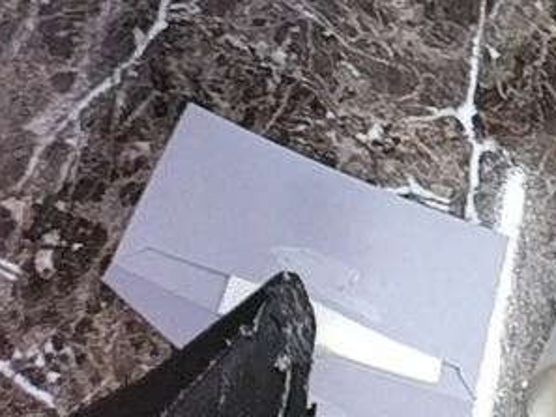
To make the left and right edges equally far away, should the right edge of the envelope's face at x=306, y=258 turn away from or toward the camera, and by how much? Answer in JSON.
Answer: {"turn": "toward", "degrees": 6}
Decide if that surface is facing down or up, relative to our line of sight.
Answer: up
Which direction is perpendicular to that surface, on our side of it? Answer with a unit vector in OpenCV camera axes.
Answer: x=0.06, y=-0.26, z=-0.96
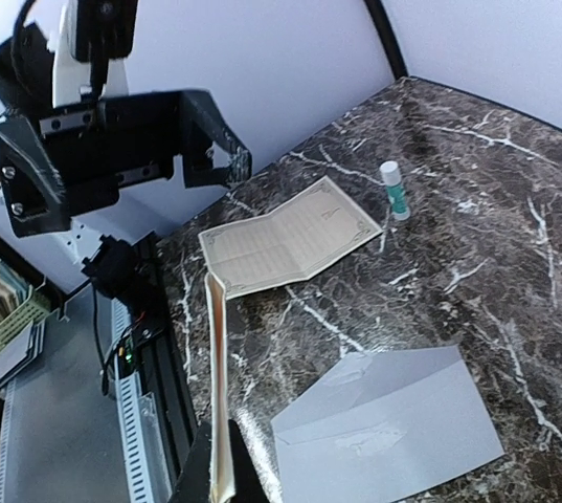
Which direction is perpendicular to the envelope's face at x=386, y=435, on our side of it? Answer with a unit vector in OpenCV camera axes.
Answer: x=-0.40, y=-0.63, z=-0.66
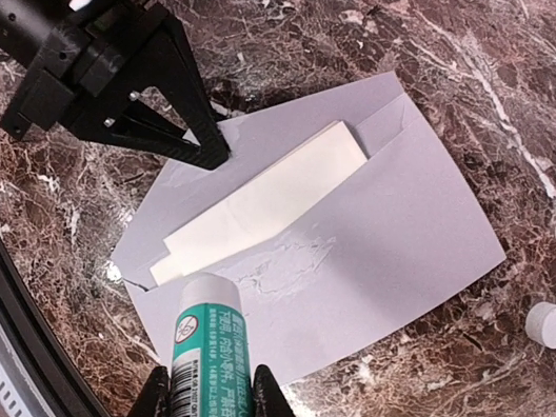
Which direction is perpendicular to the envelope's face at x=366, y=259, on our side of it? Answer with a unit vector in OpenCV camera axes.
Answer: x=-0.15, y=-0.08, z=-0.99
